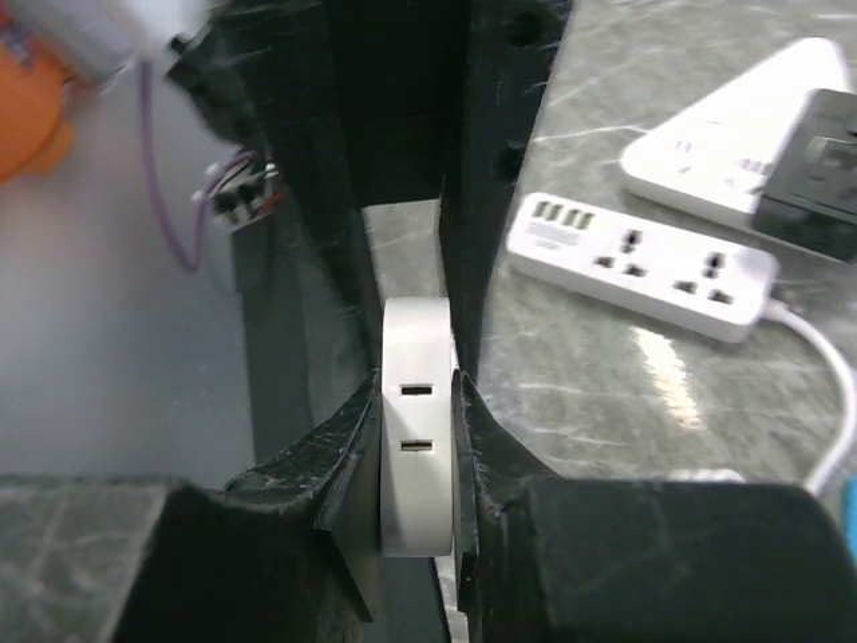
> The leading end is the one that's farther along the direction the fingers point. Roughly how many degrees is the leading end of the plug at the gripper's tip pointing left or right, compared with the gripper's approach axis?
left by 1°
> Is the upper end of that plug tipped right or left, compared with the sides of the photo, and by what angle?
0°
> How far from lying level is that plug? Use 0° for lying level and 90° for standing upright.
7°
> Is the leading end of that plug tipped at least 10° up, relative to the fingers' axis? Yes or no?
yes
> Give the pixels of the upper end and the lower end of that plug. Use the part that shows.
(418, 298) and (417, 556)
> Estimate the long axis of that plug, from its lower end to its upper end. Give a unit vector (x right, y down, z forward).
(0.00, -0.97, 0.25)
